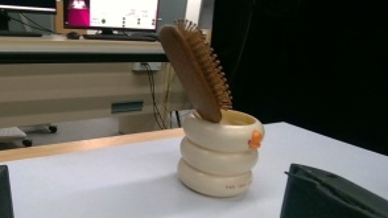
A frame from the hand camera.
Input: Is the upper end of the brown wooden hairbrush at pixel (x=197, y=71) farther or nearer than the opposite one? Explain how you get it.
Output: Ends: upper (x=172, y=20); lower (x=222, y=120)
Axis, lower to upper (right, down, forward): x=-0.44, y=-0.82, z=-0.36
Result: nearer
